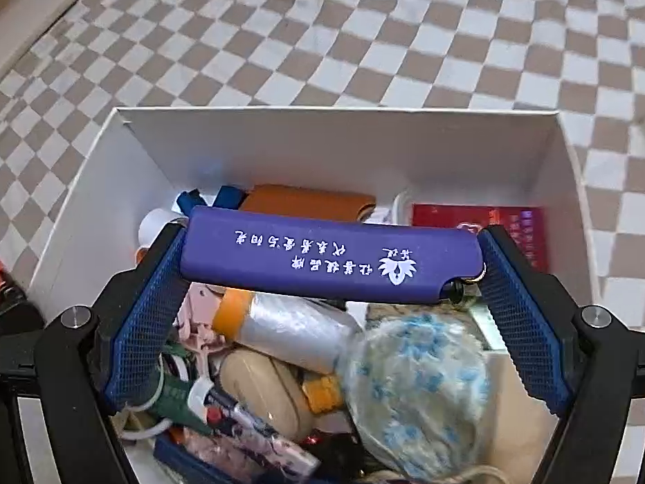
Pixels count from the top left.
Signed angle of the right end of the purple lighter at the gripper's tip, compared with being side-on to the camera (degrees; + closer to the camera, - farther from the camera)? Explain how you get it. Ends: right <484, 268>; left <180, 241>
Axis, left to right (right, down, forward): (0.99, 0.09, -0.04)
Result: 1
